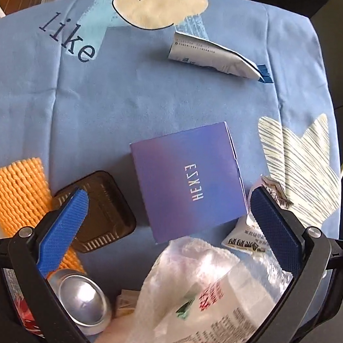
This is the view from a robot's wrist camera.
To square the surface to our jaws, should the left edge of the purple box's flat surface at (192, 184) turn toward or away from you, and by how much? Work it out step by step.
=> Normal (right, down, forward): x=0.14, y=0.00, z=-0.99
Line between the fingertips: x=1.00, y=0.00, z=0.04
Result: Turn it away from me by 6 degrees.
